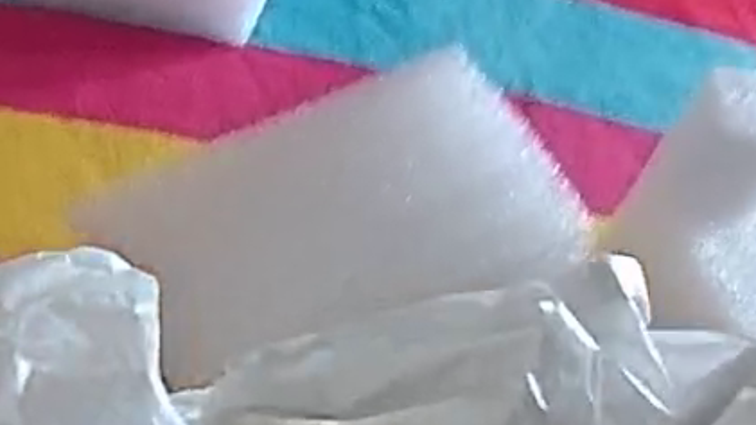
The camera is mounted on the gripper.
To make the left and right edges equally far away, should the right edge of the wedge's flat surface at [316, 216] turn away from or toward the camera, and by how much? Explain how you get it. Normal (right, down, forward): (-0.02, -0.49, -0.87)
Result: turn it 4 degrees away from the camera
